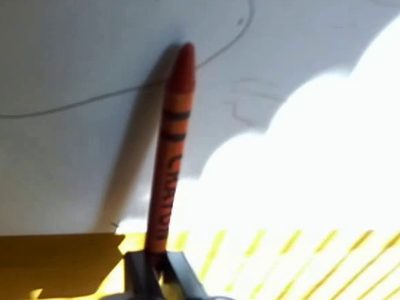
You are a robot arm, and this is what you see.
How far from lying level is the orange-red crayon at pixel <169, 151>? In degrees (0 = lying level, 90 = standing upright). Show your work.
Ends: upper <187, 43>; lower <153, 253>
Axis, lower to upper (right, down, forward): x=0.15, y=-0.80, z=-0.57
Up: x=0.21, y=0.75, z=-0.62
Result: 12°
